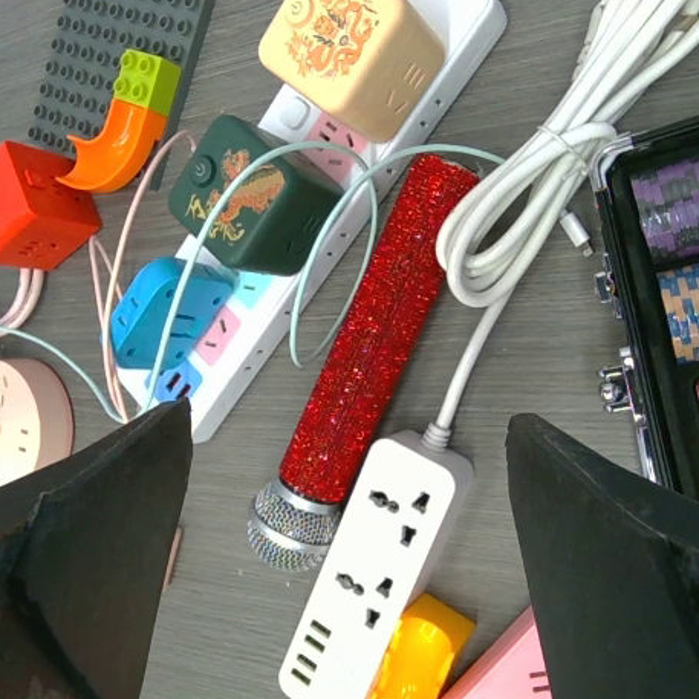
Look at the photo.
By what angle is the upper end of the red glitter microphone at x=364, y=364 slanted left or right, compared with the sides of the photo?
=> Right by 23 deg
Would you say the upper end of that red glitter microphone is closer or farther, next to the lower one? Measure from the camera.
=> Closer
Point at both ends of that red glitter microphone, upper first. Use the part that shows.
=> x=449, y=161 and x=278, y=568
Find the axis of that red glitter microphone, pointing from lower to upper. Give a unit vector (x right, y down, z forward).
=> x=0.38, y=-0.91, z=-0.16
